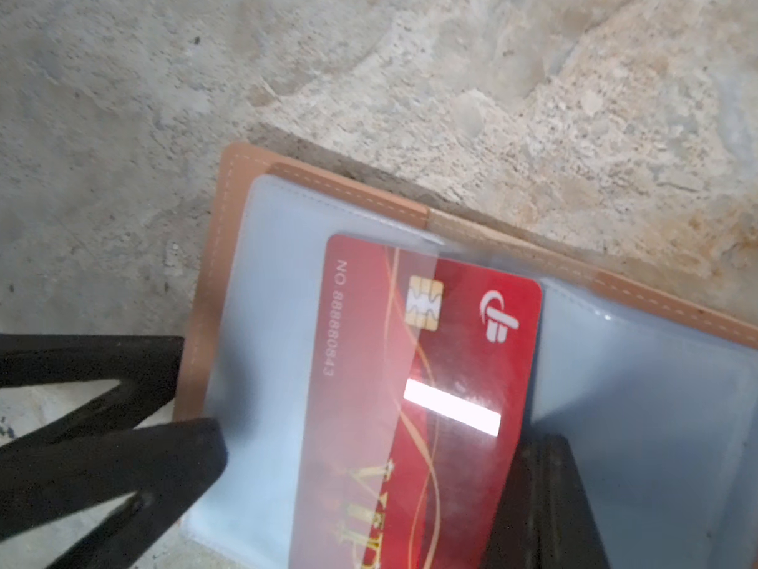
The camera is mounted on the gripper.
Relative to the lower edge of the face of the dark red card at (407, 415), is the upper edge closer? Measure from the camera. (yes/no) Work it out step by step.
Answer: Normal (right, down, forward): (-0.54, 0.14, -0.83)
Result: yes
